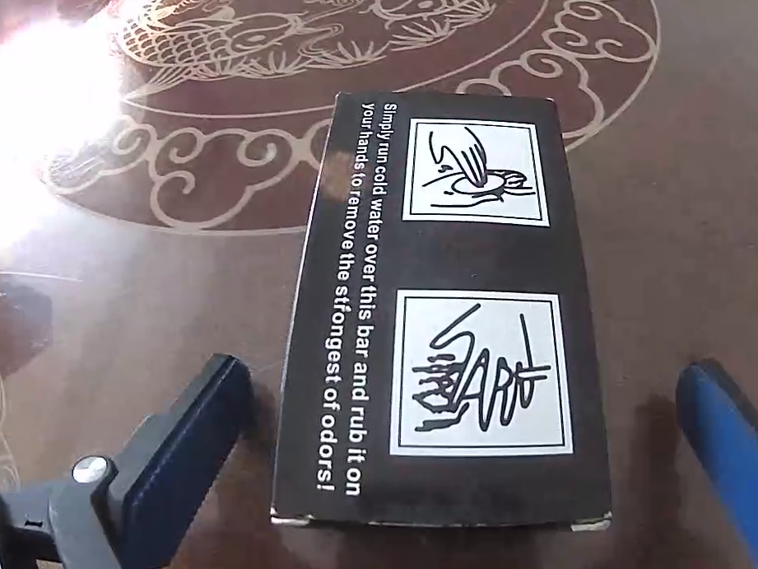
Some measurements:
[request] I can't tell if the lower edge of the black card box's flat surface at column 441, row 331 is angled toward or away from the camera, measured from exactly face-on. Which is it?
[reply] toward
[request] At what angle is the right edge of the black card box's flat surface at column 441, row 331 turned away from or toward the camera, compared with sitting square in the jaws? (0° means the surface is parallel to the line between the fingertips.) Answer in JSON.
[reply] {"direction": "away", "degrees": 2}
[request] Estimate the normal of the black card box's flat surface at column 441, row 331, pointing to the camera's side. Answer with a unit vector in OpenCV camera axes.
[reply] (-0.10, -0.47, -0.88)
